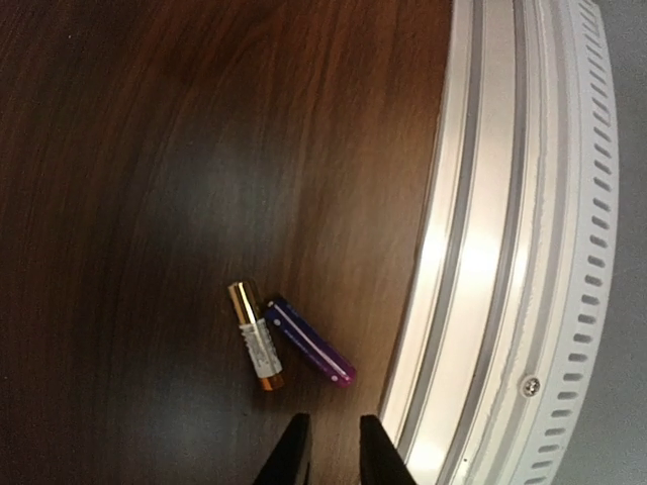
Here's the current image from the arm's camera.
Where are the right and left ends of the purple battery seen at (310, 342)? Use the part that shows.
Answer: (351, 382) and (269, 302)
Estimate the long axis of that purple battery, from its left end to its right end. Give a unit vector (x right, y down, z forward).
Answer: x=0.68, y=0.73, z=0.04
